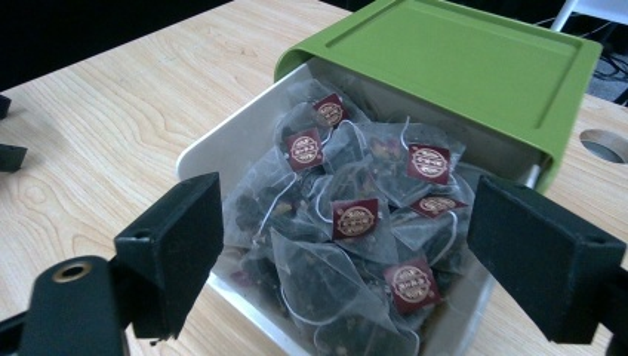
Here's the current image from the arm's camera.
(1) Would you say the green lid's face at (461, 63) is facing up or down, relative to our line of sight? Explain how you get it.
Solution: Normal (right, down, forward): x=0.02, y=-0.67, z=-0.75
Result: up
